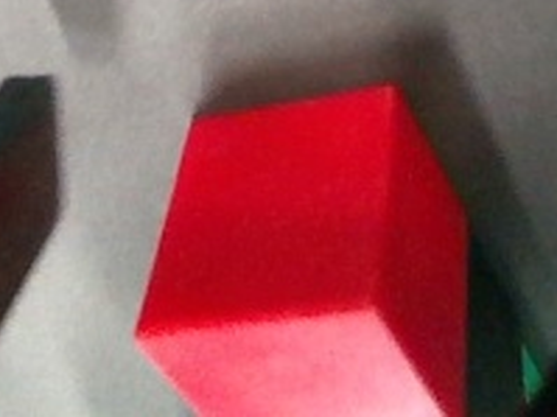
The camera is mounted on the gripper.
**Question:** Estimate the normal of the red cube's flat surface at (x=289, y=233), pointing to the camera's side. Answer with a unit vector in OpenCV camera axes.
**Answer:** (-0.35, -0.58, -0.74)

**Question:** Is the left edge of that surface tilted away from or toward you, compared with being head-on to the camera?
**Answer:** away

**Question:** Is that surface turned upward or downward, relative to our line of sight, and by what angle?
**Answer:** up by 37 degrees

